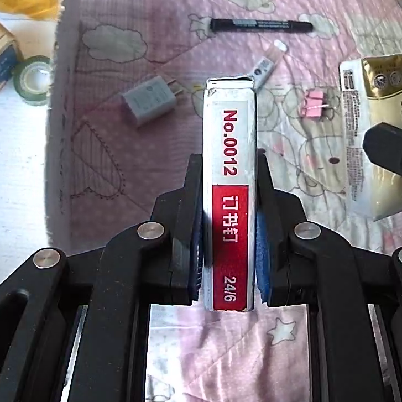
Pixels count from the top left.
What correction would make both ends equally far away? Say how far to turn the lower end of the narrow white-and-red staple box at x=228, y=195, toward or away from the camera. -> turn it 16 degrees toward the camera
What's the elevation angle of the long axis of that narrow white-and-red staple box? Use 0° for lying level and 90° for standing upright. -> 24 degrees
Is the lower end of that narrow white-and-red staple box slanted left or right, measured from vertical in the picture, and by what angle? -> 1 degree left
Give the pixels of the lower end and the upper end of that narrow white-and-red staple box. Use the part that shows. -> x=227, y=311 and x=229, y=77
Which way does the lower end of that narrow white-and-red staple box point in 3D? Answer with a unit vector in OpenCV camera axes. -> x=0.00, y=0.97, z=0.26
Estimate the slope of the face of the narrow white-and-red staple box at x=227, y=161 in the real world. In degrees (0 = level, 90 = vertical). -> 29 degrees
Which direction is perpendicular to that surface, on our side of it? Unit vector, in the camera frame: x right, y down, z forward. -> x=-0.09, y=0.22, z=-0.97
